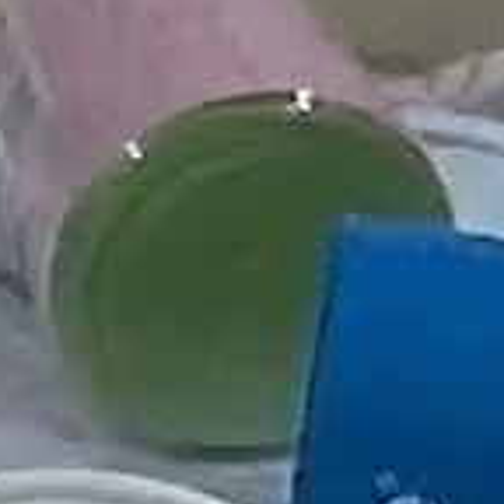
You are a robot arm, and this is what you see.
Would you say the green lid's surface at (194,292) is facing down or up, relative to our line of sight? Down
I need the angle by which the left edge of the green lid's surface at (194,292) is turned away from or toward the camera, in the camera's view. Toward by 6 degrees
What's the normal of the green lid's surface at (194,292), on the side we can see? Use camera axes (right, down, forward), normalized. (0.11, 0.36, -0.93)
